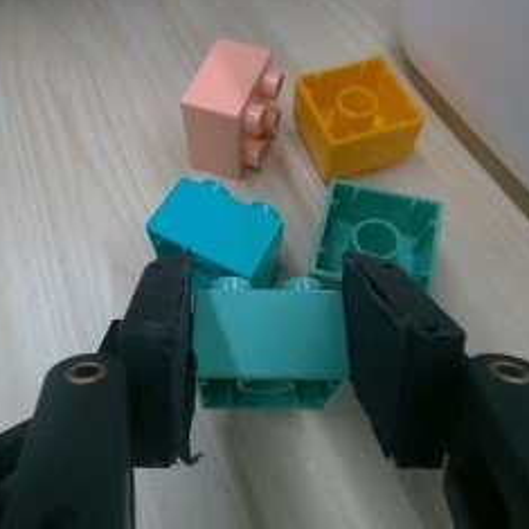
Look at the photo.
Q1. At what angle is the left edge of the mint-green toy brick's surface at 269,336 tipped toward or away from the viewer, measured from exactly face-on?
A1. toward by 8°

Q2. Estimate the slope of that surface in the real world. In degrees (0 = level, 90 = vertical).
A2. 11°

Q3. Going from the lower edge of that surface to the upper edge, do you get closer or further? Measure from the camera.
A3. further

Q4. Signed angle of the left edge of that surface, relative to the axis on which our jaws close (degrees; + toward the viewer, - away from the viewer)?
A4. 2

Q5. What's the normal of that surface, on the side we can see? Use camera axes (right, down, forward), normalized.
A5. x=0.12, y=-0.32, z=-0.94

